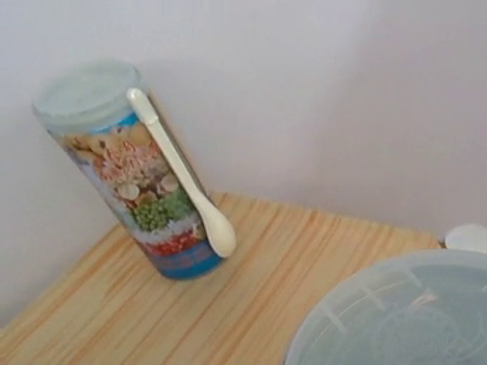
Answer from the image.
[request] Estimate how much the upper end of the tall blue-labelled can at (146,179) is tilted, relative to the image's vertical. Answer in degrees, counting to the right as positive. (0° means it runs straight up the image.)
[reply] -35
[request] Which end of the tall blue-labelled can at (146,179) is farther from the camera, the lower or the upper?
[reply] lower
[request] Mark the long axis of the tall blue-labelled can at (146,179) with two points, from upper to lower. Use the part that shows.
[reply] (69,71) and (210,270)
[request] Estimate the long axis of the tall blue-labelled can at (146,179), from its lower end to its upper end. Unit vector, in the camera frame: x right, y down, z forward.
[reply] [-0.37, -0.76, -0.53]
